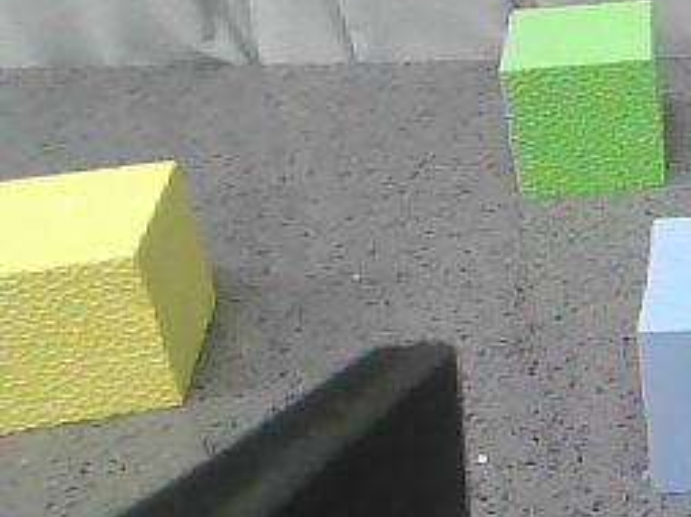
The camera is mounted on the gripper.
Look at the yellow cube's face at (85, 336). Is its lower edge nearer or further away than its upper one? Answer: Further away.
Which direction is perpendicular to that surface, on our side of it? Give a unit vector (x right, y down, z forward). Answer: x=-0.04, y=0.54, z=-0.84
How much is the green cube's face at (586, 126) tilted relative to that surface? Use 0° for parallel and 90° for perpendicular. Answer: 6°.
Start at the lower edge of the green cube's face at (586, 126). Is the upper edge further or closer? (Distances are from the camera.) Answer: Closer.
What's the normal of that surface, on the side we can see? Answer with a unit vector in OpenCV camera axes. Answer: x=-0.13, y=0.58, z=-0.80
